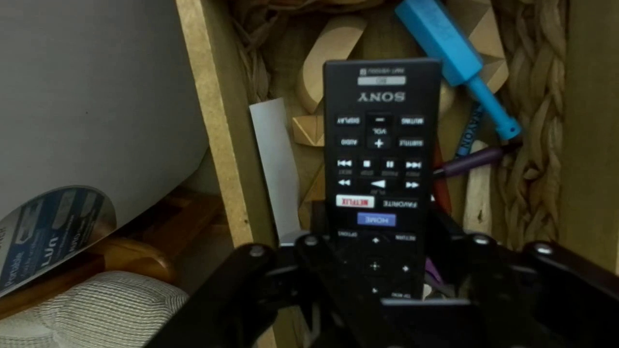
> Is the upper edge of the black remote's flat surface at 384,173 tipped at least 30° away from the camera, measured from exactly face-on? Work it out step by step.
Normal (right, down, forward): [-0.18, 0.29, -0.94]
Result: No
